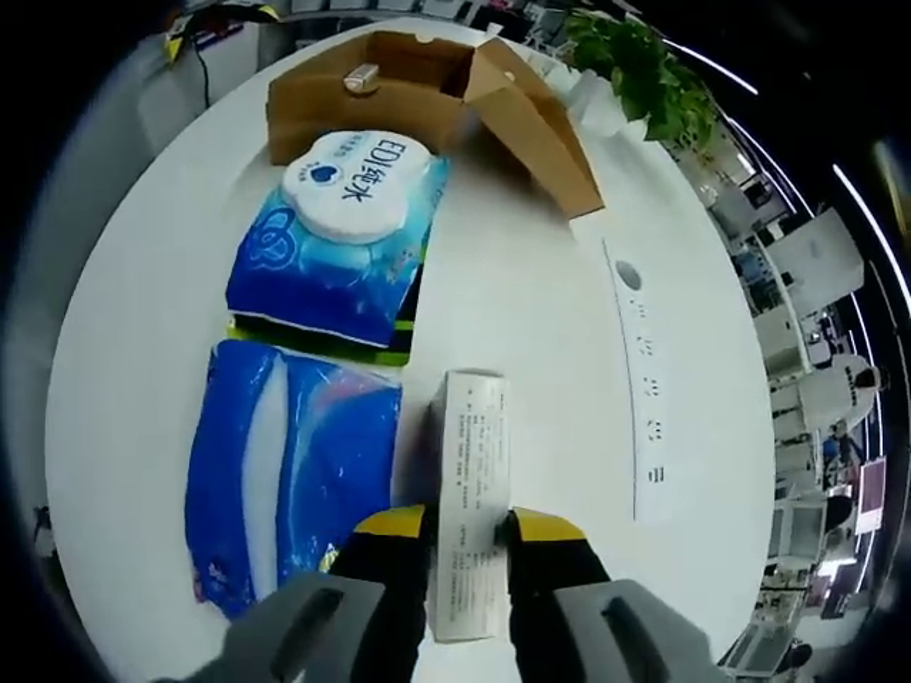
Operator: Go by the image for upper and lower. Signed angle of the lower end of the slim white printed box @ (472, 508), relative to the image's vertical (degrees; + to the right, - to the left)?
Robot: -1
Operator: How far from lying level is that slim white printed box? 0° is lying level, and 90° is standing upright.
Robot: 15 degrees.
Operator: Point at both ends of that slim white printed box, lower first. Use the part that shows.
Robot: (469, 642) and (474, 370)
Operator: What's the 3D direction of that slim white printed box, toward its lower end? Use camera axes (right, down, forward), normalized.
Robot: [-0.05, 0.79, -0.62]
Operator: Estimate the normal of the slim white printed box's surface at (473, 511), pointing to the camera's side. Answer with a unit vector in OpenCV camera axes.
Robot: [0.22, -0.61, -0.76]
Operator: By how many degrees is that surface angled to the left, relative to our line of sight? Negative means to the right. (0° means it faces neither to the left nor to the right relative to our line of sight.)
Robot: -15
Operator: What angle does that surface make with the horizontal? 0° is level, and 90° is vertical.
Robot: 17 degrees.
